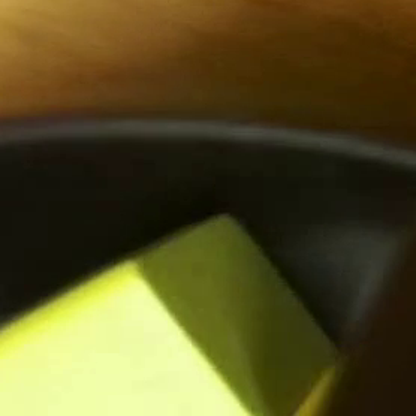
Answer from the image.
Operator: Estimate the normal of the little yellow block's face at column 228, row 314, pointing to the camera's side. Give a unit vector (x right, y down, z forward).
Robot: x=0.79, y=-0.45, z=-0.42
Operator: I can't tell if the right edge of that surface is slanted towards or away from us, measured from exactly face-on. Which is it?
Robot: Away from us.
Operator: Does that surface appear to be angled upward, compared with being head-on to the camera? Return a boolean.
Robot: True
